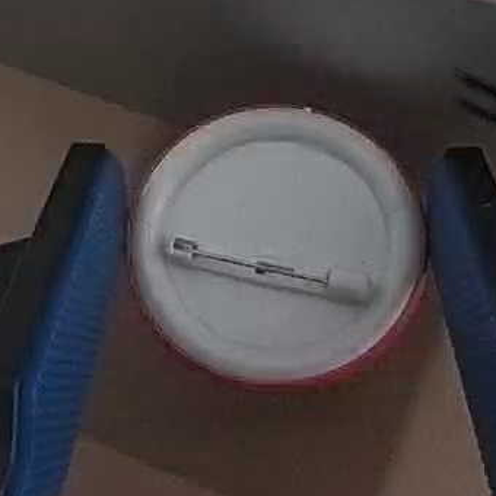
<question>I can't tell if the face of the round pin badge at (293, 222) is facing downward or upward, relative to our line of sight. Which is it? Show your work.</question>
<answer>Normal (right, down, forward): (-0.06, -0.16, -0.98)
Result: Up.</answer>
